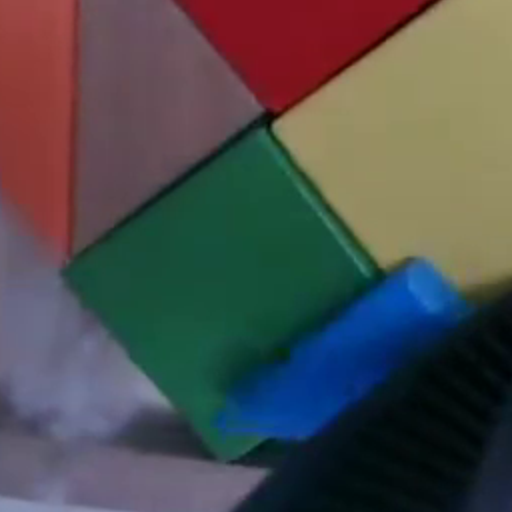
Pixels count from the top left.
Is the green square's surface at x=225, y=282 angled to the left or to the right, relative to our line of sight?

left

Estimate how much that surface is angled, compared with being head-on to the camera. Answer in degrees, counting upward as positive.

-22

